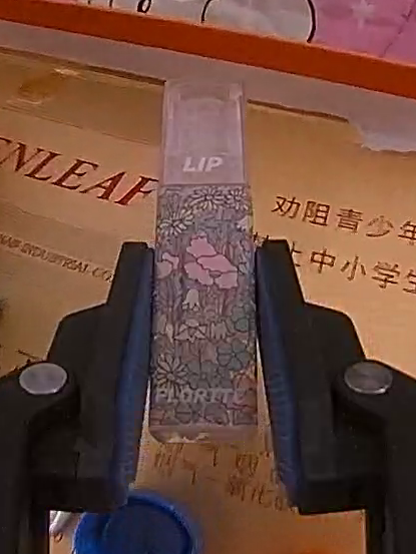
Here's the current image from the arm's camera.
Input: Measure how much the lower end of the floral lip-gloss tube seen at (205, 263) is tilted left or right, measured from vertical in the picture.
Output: 1° right
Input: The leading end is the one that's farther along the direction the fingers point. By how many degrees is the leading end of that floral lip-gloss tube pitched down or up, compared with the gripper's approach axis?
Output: 38° up
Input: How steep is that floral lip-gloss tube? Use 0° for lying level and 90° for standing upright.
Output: 2°
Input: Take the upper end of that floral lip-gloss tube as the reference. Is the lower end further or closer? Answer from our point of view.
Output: closer
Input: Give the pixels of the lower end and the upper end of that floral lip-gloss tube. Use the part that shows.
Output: (208, 442) and (202, 82)
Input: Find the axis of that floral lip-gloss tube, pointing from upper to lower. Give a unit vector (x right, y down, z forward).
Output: x=0.01, y=0.93, z=-0.36
